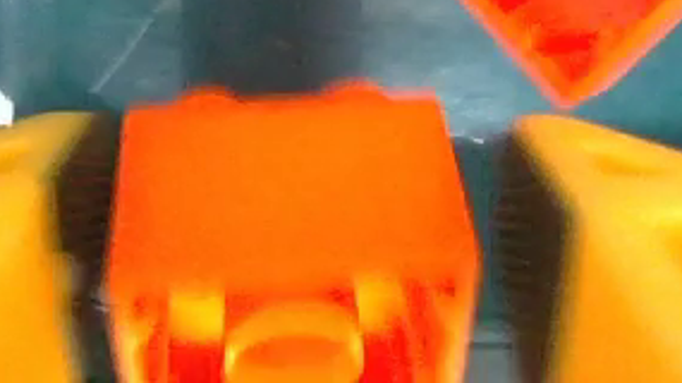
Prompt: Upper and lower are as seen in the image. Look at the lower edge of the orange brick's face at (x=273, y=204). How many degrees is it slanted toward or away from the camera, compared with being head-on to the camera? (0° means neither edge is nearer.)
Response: Toward by 35 deg.

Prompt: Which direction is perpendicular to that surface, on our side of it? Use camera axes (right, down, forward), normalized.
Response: [0.03, -0.58, -0.82]

